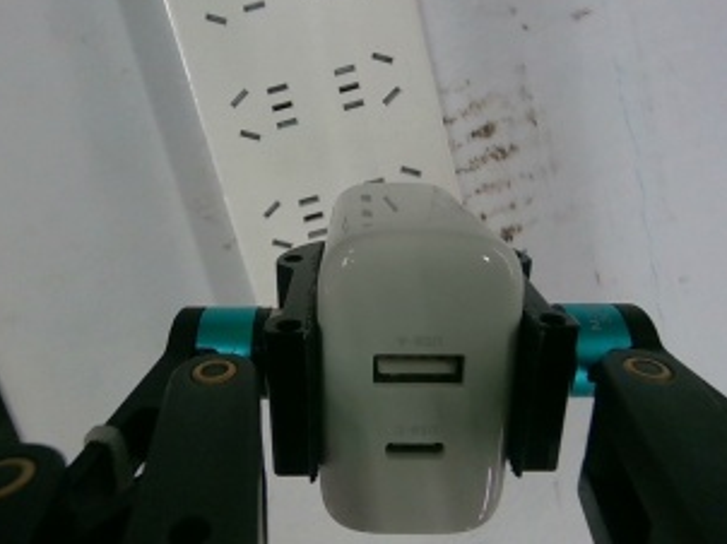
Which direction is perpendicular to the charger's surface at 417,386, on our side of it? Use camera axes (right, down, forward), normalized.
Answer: x=0.03, y=0.30, z=-0.95
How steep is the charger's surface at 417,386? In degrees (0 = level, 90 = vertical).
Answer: 5°
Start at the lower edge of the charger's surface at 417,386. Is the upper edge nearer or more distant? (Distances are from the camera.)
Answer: nearer
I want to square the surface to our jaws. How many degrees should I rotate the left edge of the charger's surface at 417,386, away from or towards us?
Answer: turn it 1° towards us
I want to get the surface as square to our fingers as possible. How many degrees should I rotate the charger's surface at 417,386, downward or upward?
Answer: turn it 2° downward
